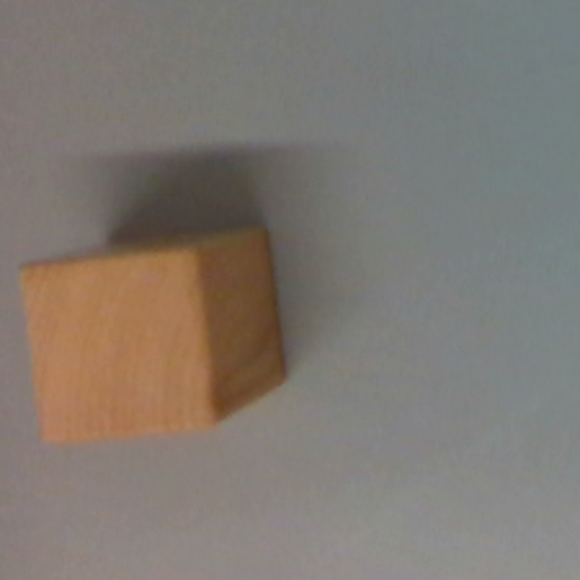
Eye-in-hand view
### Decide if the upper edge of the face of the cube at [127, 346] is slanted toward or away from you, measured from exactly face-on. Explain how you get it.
Normal (right, down, forward): (-0.38, 0.15, -0.91)
Result: toward

